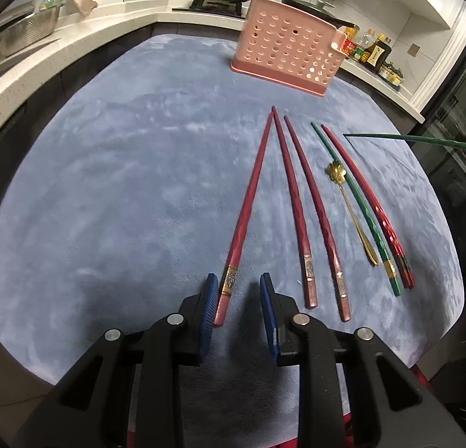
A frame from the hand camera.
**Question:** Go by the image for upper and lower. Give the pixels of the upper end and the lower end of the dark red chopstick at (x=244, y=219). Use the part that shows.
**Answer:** (x=271, y=111) and (x=216, y=327)

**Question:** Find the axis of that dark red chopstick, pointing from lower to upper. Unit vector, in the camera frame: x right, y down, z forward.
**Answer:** x=0.24, y=-0.83, z=0.50

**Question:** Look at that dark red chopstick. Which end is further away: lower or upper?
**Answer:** Upper.

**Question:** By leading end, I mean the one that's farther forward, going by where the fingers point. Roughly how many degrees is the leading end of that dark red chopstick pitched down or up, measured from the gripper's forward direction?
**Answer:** 43° up.

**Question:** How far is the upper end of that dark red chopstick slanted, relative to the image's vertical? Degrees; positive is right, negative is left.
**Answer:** 14

